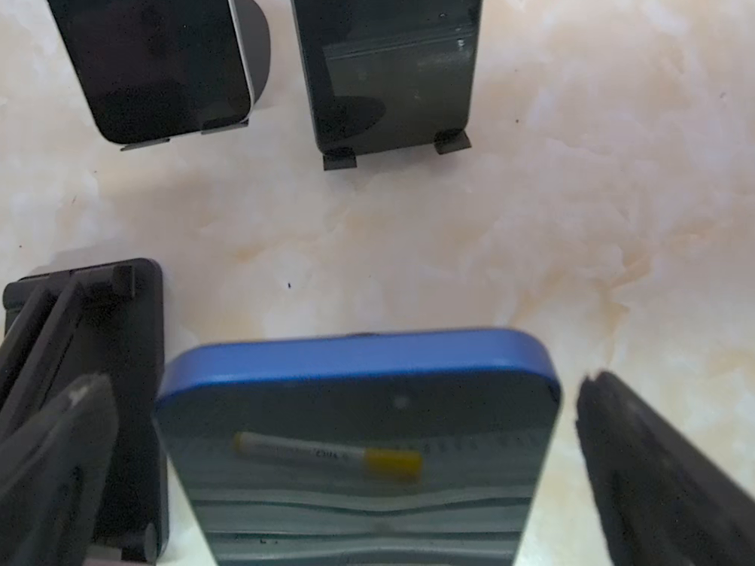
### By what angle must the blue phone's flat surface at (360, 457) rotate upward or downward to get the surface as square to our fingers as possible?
Turn it up by 3°.

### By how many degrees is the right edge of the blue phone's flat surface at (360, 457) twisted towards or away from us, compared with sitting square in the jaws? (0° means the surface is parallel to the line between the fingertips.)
Towards by 1°.

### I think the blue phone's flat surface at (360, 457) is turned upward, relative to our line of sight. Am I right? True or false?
False.

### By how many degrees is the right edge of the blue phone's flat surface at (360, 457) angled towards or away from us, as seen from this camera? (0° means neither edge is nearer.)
Away by 3°.

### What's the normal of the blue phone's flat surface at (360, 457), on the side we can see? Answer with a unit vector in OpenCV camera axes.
[0.05, 0.72, -0.69]

